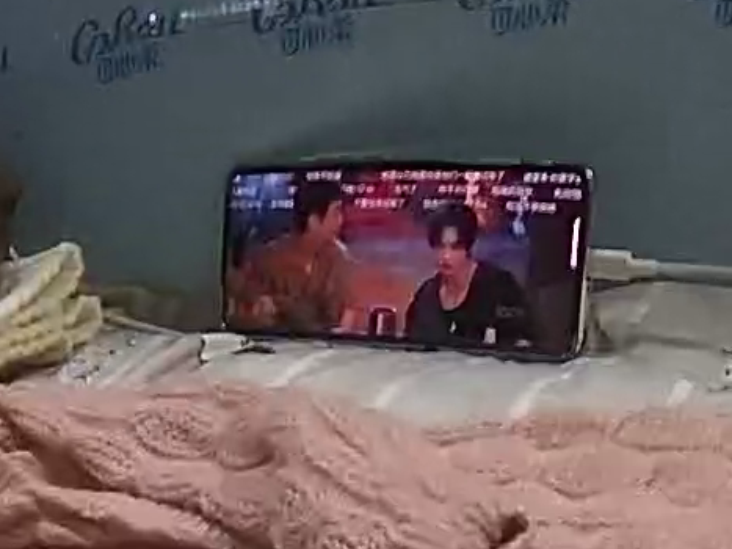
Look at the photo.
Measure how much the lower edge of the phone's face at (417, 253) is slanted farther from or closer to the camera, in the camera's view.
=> 7 degrees closer
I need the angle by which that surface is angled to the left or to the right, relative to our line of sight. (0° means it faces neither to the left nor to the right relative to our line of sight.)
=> 27 degrees left
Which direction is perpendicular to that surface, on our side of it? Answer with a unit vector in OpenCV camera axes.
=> x=-0.49, y=-0.08, z=-0.87
